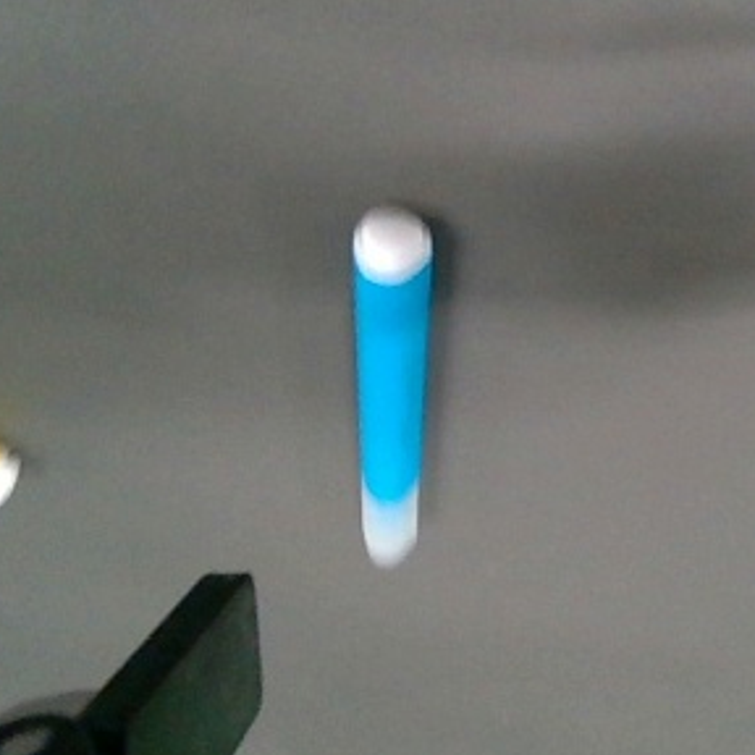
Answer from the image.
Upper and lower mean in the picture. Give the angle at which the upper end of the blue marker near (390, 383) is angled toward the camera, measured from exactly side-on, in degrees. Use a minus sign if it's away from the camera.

58

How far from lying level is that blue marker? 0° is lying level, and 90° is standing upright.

1°

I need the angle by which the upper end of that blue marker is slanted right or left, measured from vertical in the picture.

Right by 1°

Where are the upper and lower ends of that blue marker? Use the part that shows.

(393, 208) and (387, 565)

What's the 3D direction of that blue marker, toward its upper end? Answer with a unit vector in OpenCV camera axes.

[-0.01, -0.57, -0.82]

